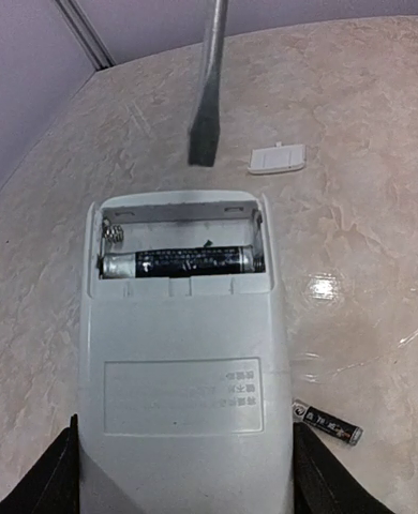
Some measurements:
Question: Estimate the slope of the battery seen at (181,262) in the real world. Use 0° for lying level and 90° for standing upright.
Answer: 21 deg

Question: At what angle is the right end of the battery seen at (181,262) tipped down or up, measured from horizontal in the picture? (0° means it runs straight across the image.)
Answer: up by 3 deg

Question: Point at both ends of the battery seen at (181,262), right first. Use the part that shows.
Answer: (263,258) and (100,267)

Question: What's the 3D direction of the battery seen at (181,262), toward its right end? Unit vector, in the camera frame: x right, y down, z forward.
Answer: [1.00, -0.05, 0.04]

